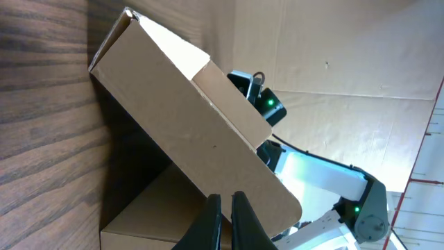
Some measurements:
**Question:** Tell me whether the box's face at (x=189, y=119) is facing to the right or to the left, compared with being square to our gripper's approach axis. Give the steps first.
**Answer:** Normal (right, down, forward): x=-0.16, y=0.15, z=-0.98
Fingers: x=0.01, y=-0.44, z=0.90
Result: to the left

